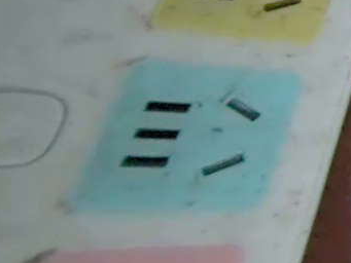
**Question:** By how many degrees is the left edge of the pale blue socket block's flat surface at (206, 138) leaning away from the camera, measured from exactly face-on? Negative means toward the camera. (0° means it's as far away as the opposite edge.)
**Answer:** -2

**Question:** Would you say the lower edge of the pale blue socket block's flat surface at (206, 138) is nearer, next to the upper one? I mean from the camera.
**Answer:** Yep

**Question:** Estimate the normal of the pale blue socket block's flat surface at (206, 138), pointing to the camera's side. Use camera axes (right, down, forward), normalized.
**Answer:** (0.02, -0.18, -0.98)

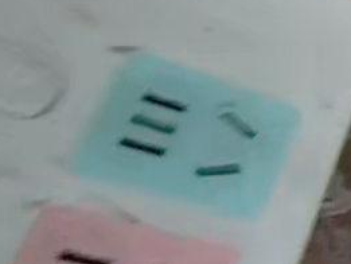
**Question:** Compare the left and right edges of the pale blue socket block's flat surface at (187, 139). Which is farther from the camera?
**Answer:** Right

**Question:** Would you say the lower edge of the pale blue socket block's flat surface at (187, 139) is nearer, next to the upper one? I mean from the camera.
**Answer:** Yep

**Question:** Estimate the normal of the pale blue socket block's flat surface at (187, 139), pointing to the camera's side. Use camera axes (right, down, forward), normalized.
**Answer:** (0.25, -0.45, -0.86)

